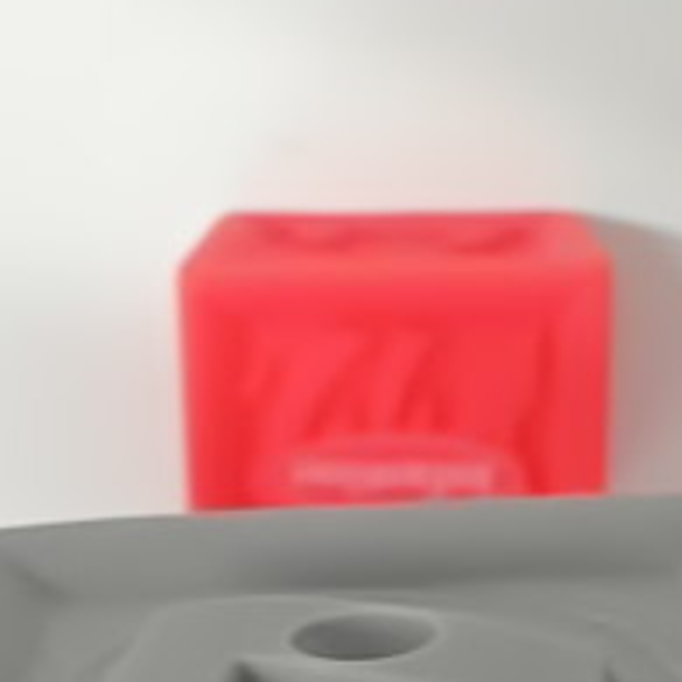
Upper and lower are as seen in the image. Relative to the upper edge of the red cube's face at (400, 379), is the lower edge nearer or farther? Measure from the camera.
farther
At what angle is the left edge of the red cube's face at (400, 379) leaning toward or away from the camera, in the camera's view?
toward by 2°
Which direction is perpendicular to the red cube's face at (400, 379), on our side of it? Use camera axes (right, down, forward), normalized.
x=0.00, y=0.14, z=-0.99
